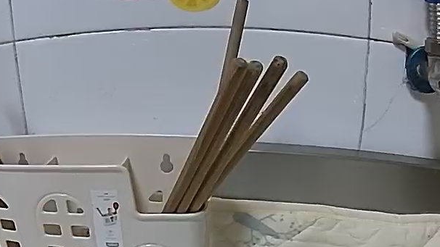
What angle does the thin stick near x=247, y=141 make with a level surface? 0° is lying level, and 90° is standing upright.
54°

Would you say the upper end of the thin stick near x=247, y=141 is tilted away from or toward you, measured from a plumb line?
toward

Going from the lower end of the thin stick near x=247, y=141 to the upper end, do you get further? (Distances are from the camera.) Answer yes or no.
no

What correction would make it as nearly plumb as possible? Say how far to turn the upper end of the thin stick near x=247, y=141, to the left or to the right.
turn it 34° left

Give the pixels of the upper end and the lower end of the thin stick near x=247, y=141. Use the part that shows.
x=304, y=72 and x=189, y=210

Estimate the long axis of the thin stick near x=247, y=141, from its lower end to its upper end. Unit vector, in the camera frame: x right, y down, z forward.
[0.54, -0.71, -0.46]

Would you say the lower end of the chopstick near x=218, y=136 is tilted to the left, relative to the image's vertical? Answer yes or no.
yes

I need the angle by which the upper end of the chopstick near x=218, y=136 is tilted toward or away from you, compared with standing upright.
31° toward

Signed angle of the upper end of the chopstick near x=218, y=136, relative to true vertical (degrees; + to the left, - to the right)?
-20

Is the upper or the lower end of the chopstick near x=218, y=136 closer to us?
upper

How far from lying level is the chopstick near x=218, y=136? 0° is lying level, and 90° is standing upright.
55°

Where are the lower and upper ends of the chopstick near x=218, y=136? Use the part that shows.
x=181, y=213 and x=255, y=60

